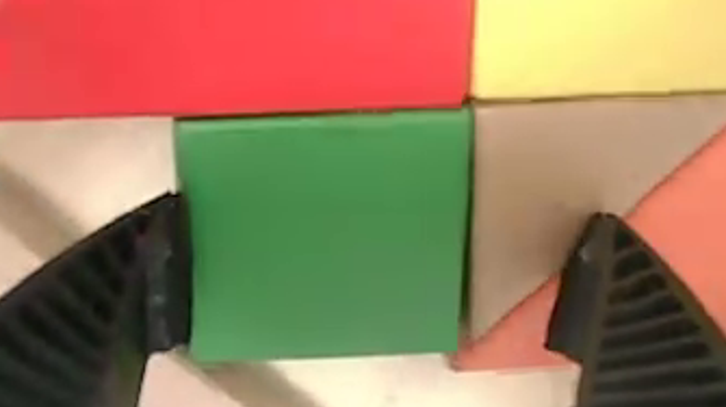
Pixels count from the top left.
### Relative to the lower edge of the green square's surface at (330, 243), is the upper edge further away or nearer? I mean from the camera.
nearer

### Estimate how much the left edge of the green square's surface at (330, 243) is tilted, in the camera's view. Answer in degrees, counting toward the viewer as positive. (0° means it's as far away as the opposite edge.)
4

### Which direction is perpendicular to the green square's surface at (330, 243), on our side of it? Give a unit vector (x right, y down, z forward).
x=0.09, y=0.54, z=-0.84

